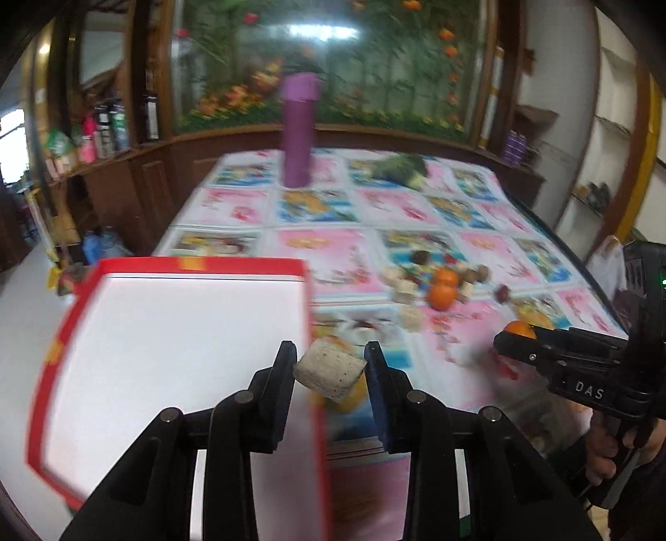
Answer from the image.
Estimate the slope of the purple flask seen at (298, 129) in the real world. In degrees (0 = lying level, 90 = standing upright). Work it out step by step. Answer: Ends: lower (297, 187); upper (301, 72)
Axis, upper to lower (right, down, forward): [-0.08, 0.74, 0.67]
Up: [0.08, -0.76, -0.65]
Result: 89 degrees
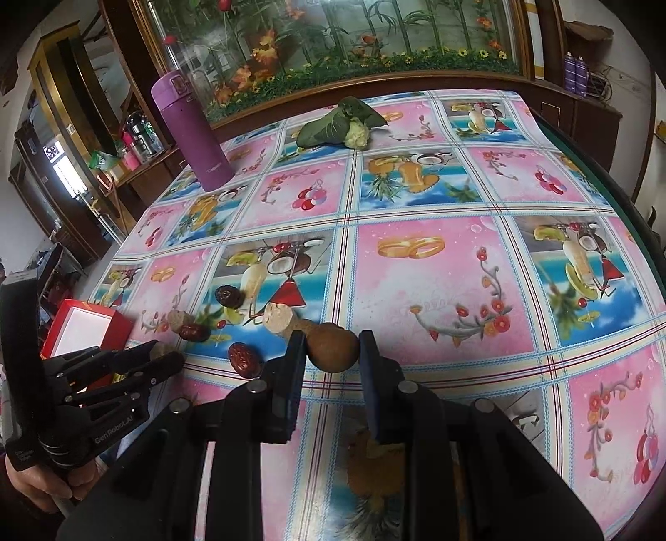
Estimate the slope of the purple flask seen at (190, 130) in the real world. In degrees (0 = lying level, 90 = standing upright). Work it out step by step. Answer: Ends: upper (164, 74); lower (221, 186)
Axis, lower to upper (right, down, forward): [-0.22, -0.61, -0.76]
Up: [-0.25, -0.63, -0.73]
Result: 87 degrees
